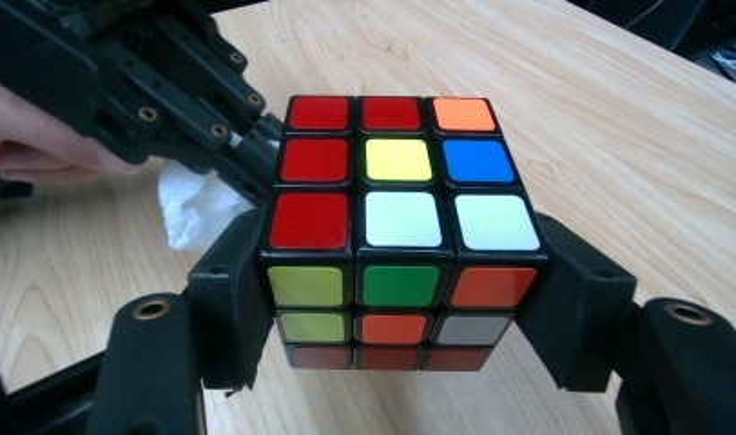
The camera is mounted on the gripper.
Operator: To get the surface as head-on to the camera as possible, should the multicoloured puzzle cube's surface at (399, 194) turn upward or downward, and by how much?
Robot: turn it 44 degrees downward
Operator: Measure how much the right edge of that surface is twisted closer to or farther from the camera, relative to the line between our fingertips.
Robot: 1 degree farther from the camera
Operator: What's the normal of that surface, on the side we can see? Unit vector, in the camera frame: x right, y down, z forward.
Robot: x=0.05, y=-0.64, z=-0.76
